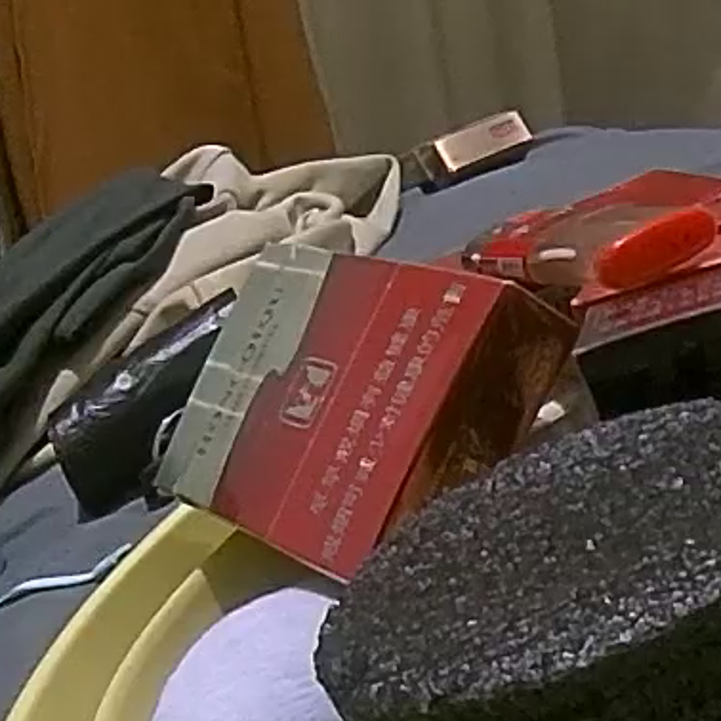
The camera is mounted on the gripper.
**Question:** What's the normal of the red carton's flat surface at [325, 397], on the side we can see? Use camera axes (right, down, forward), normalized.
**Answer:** [-0.72, -0.39, -0.58]

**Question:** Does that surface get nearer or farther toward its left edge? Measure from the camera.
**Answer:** Farther

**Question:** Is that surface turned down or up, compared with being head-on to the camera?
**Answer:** Up

